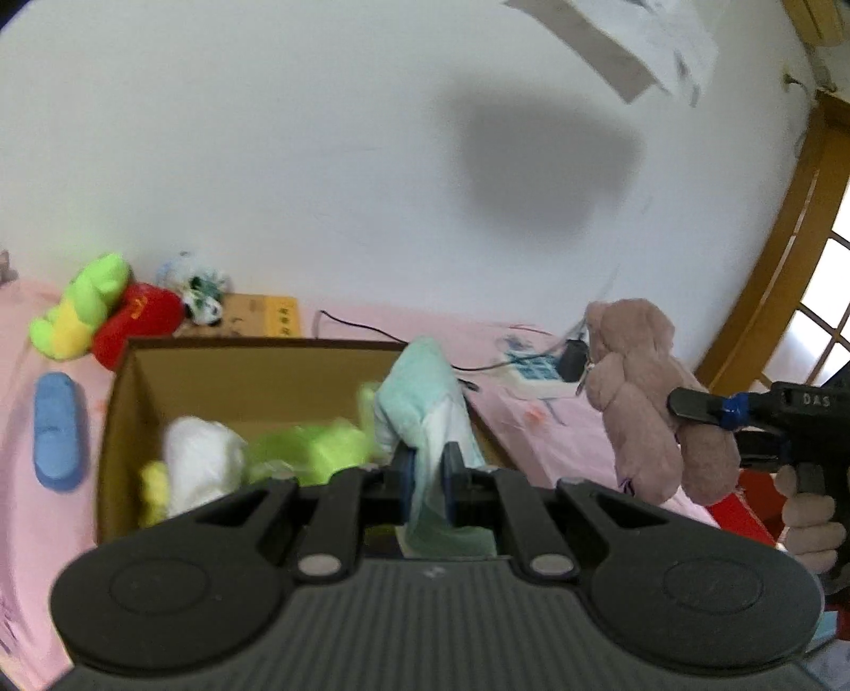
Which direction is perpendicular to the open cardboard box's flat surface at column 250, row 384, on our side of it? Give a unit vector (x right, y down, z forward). (0.42, 0.57, -0.71)
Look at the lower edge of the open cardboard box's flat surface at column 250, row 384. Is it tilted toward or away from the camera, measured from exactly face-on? Away.
